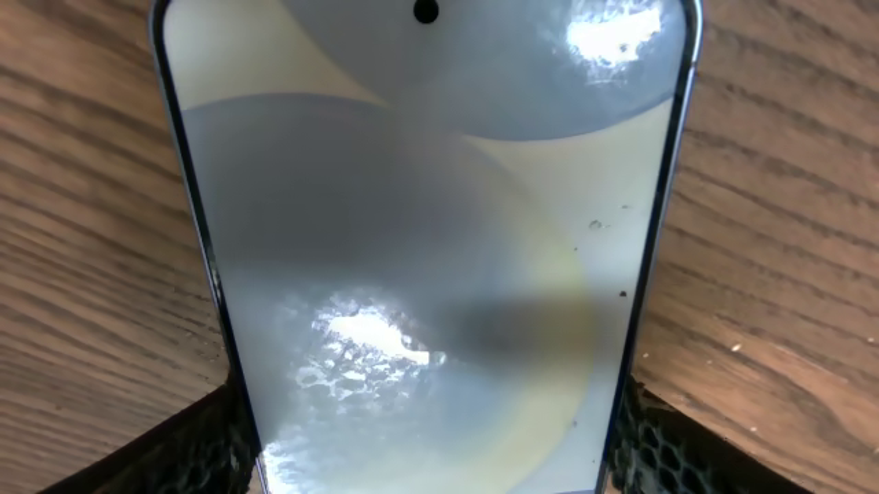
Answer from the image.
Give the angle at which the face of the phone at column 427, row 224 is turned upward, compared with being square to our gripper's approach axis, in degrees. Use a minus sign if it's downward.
2
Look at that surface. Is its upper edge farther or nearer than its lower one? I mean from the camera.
Nearer
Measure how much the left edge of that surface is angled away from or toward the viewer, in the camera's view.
Toward the viewer by 1°
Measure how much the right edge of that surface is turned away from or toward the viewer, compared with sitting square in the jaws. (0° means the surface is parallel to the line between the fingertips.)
Away from the viewer by 3°
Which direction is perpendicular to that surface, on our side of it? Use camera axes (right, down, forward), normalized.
[0.04, 0.40, -0.92]
